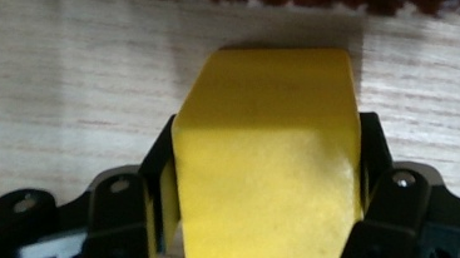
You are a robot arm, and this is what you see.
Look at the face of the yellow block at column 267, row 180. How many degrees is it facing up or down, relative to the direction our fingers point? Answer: 4 deg down
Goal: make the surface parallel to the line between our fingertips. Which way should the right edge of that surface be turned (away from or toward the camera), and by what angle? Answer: turn it 1 deg away from the camera
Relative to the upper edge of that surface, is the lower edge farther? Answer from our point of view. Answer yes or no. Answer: yes
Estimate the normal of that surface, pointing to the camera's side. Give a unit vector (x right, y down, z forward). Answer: (-0.15, 0.50, -0.86)
